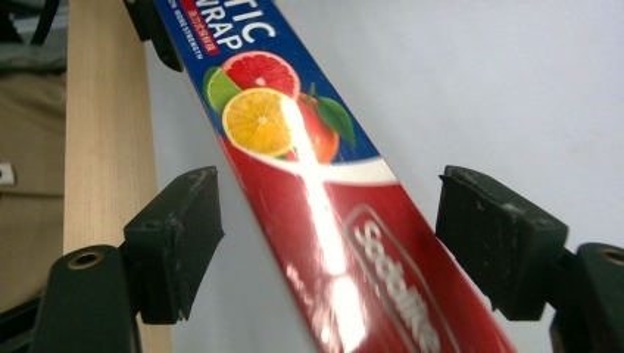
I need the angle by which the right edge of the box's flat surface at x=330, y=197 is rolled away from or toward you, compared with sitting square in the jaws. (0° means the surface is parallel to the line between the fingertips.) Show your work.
Normal (right, down, forward): [0.09, -0.37, -0.92]
Line between the fingertips: [1.00, 0.01, 0.01]
Result: Away by 5 degrees.
